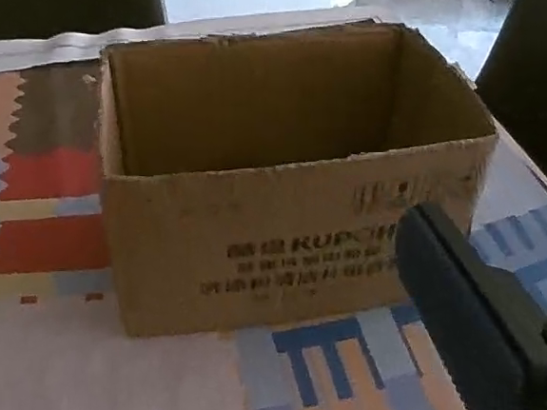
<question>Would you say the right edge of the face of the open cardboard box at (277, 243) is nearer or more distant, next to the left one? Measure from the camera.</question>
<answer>More distant.</answer>
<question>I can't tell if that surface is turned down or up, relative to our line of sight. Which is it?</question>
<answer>Down.</answer>
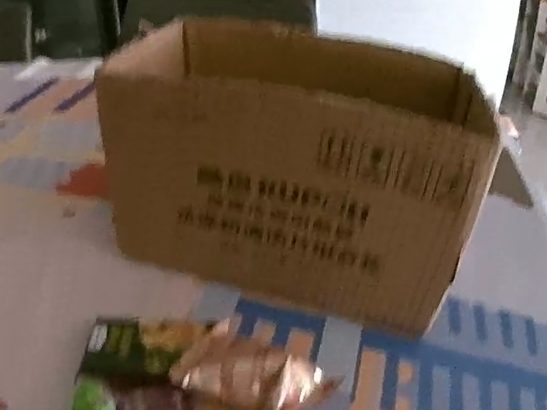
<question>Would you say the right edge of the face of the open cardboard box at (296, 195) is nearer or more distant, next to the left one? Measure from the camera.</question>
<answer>Nearer.</answer>
